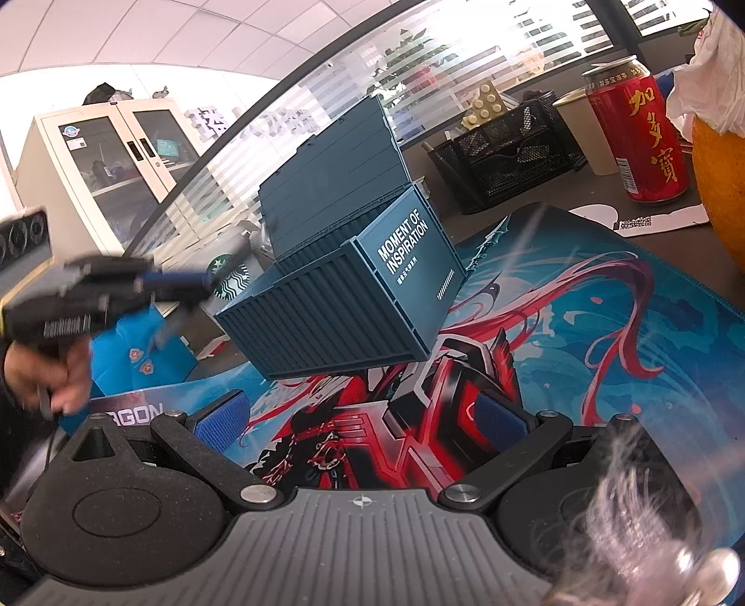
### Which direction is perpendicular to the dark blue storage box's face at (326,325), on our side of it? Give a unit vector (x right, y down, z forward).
(-0.44, 0.58, -0.69)

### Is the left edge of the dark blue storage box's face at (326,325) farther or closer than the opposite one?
farther

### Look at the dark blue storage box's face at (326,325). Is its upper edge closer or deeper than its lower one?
closer

